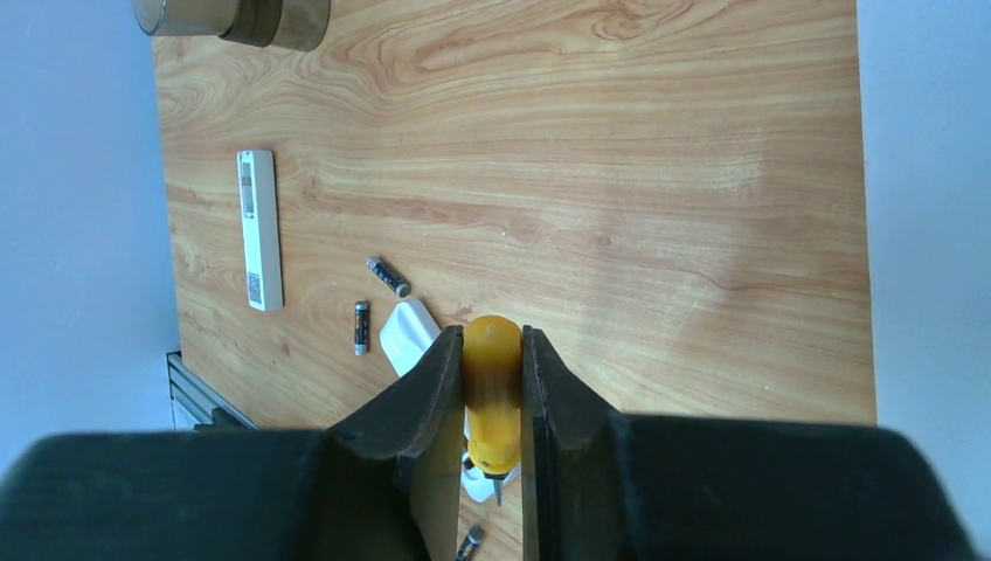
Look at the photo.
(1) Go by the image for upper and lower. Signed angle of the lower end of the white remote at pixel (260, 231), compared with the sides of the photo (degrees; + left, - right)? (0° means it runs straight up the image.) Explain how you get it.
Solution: Ends: lower (266, 310); upper (254, 149)
Result: -4
